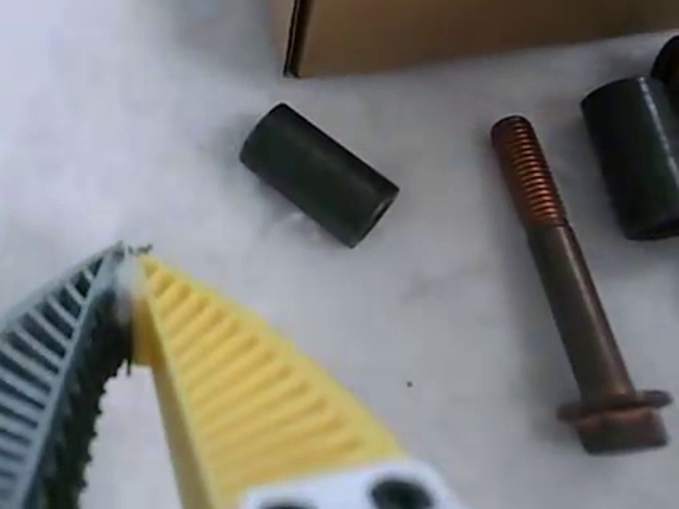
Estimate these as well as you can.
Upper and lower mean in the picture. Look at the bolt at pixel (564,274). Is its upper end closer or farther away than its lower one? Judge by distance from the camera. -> farther away
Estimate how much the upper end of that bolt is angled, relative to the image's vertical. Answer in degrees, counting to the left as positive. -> 20
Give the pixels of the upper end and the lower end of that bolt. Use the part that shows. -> (505,118) and (629,452)
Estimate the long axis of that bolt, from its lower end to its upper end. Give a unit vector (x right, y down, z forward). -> x=-0.18, y=-0.93, z=0.33
